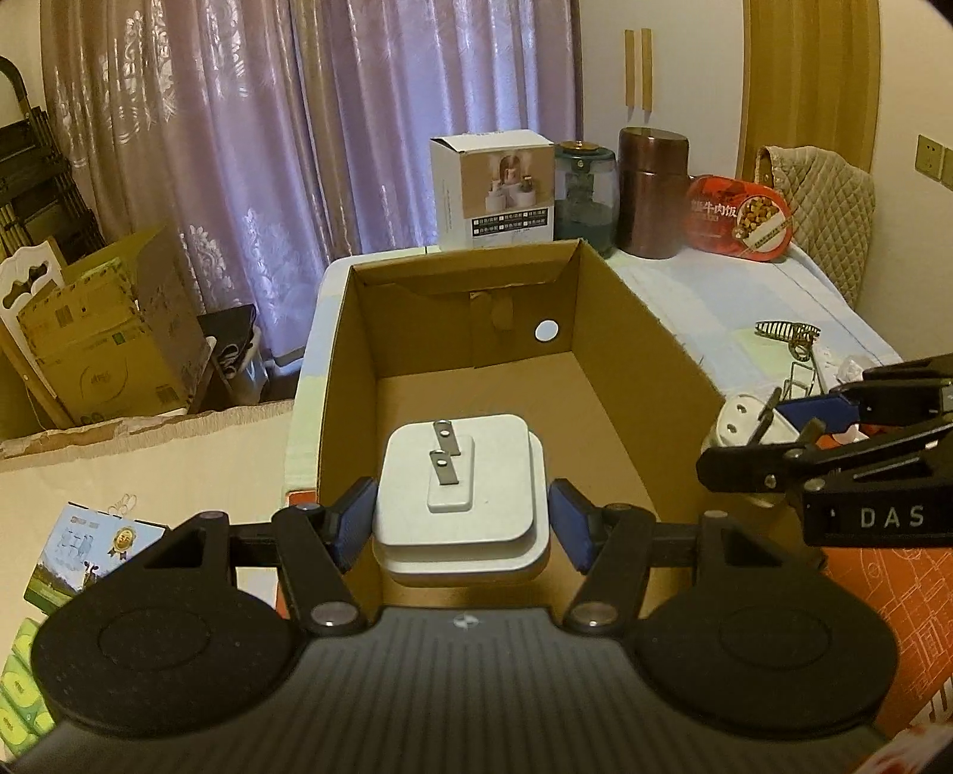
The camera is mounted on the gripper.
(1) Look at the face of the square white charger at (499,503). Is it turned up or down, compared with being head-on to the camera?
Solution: Up.
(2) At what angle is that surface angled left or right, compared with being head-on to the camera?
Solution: 6 degrees left.
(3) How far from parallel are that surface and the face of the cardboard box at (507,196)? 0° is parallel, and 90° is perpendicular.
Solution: 89 degrees.
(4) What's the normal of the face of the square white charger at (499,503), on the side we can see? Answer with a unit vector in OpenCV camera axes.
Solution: x=-0.13, y=-0.72, z=-0.68
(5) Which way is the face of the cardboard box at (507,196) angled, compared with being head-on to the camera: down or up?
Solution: Down.
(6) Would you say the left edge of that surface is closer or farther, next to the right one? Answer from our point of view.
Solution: Closer.
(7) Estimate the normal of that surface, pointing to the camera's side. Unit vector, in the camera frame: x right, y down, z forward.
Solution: x=0.35, y=0.60, z=-0.72
